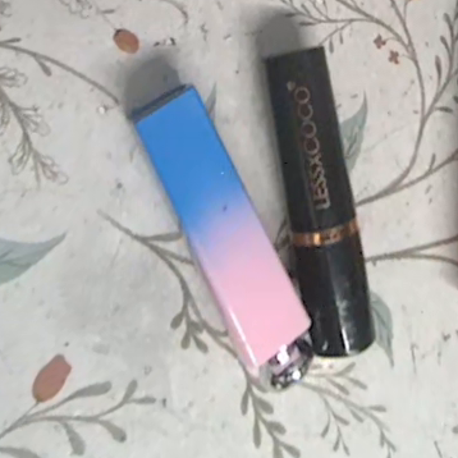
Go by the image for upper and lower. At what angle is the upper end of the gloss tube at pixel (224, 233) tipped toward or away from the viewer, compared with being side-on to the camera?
15 degrees toward.
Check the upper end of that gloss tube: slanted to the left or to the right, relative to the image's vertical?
Left.
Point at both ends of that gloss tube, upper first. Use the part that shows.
(163, 95) and (293, 384)
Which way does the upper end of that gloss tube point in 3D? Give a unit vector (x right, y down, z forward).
(-0.45, -0.86, -0.25)
